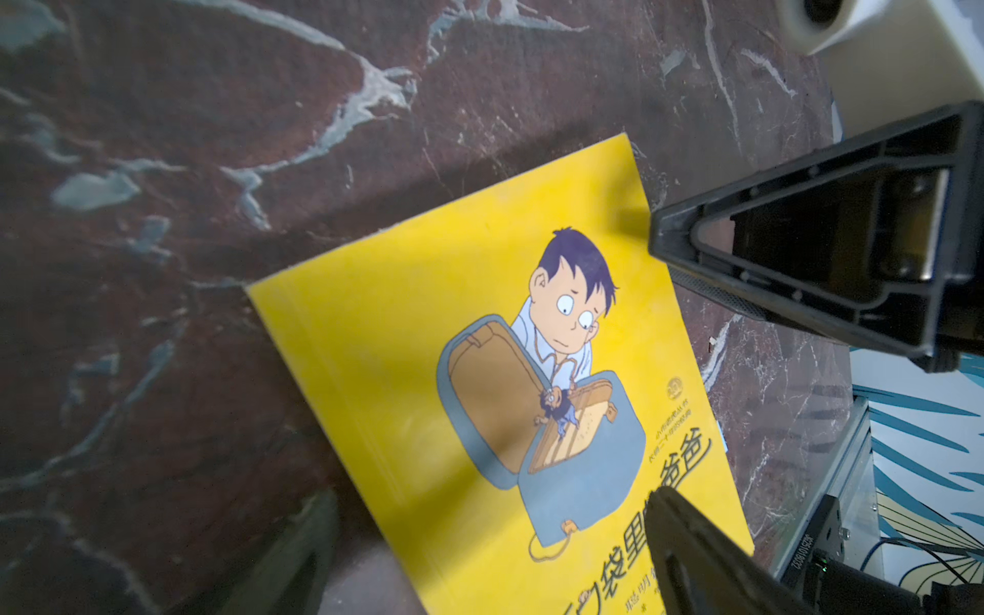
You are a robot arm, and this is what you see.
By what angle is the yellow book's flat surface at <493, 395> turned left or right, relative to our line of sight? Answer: Right by 32 degrees
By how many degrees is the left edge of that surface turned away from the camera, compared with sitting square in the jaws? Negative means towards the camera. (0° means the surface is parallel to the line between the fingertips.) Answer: -30
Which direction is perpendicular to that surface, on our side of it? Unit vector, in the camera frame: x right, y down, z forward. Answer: (0.51, 0.01, -0.86)
